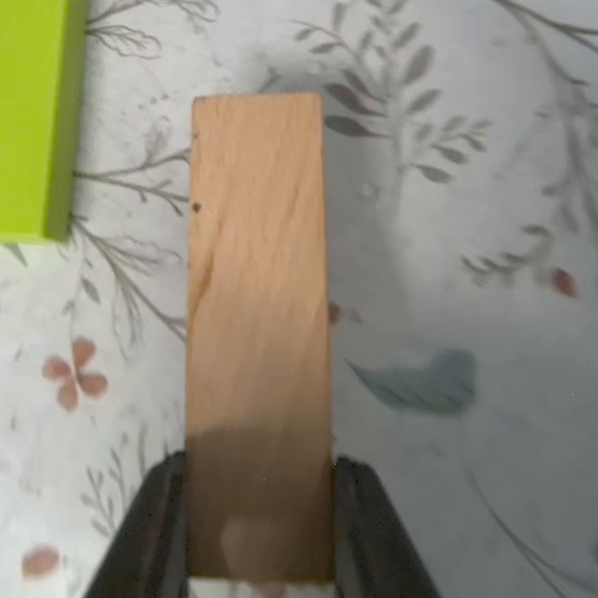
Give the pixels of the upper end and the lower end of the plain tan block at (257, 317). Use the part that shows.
(251, 95) and (264, 582)

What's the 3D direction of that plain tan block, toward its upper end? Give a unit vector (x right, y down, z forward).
(-0.05, -1.00, 0.08)

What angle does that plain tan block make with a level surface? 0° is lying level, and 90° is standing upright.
4 deg

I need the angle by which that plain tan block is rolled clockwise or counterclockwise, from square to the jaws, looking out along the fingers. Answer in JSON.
{"direction": "CCW", "degrees": 4}

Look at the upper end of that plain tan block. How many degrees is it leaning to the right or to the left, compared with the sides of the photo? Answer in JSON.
{"direction": "left", "degrees": 2}

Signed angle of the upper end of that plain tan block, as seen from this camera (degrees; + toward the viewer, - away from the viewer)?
-4

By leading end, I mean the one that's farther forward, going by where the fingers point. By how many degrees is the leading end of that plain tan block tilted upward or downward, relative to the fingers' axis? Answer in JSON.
{"direction": "up", "degrees": 47}

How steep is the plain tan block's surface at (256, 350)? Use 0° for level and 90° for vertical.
4 deg

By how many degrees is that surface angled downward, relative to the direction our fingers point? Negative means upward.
-43

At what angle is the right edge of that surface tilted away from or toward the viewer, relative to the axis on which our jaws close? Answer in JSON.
{"direction": "toward", "degrees": 3}

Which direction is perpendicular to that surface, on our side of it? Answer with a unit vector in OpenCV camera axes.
(0.00, -0.08, -1.00)

